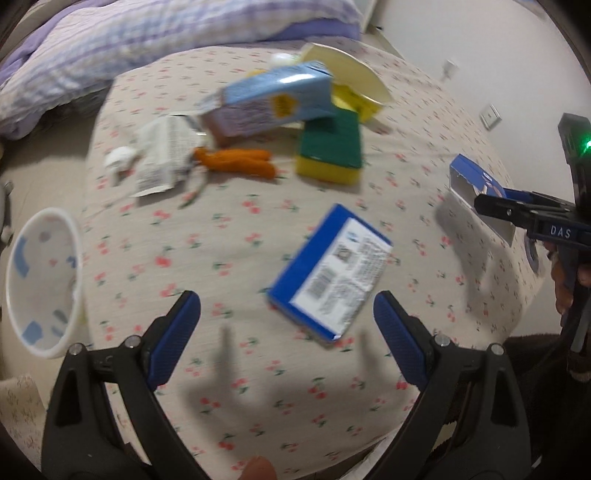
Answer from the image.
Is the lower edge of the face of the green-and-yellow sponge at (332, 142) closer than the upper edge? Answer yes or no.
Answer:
yes
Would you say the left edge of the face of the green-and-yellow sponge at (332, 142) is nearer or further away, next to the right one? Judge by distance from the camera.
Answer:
nearer
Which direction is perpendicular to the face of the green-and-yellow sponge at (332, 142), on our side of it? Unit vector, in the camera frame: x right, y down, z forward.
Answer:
(0.16, -0.33, -0.93)
